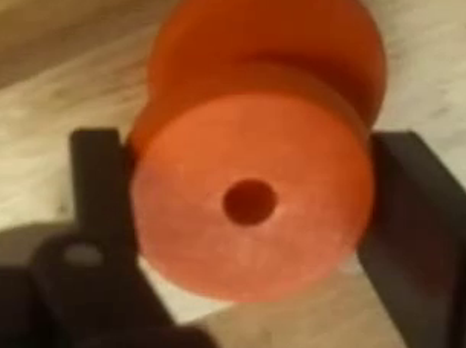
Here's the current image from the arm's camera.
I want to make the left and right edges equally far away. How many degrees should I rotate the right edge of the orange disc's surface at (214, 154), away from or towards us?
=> Turn it 6 degrees towards us.
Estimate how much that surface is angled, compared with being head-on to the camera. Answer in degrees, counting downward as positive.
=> 26
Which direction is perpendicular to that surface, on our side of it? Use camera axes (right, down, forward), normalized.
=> (0.11, 0.45, -0.89)
